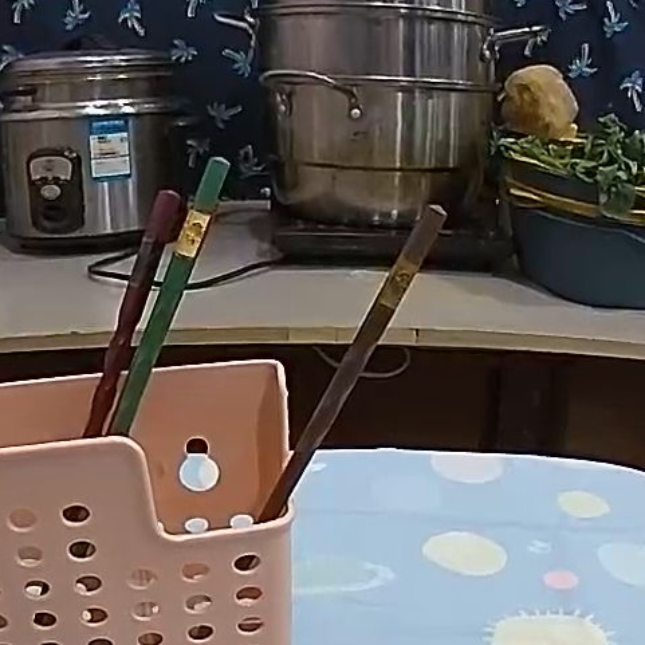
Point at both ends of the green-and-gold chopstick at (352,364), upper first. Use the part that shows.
(439,207) and (264,523)
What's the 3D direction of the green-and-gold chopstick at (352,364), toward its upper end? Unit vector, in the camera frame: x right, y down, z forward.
[0.47, -0.87, -0.12]
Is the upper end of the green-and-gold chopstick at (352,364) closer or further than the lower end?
closer
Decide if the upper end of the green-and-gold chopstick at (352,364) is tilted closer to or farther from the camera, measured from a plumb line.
farther
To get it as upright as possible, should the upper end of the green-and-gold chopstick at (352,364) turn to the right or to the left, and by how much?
turn it 28° left
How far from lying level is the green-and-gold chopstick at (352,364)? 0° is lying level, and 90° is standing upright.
60°
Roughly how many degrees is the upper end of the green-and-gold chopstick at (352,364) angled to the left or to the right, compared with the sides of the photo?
29° right
